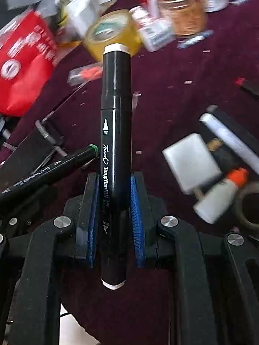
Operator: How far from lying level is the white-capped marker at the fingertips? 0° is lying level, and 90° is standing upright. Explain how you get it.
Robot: Ends: upper (116,43); lower (113,289)
Axis, lower to upper (right, down, forward): [0.01, -1.00, -0.09]
Up: [-0.37, -0.27, -0.89]
Result: 20°
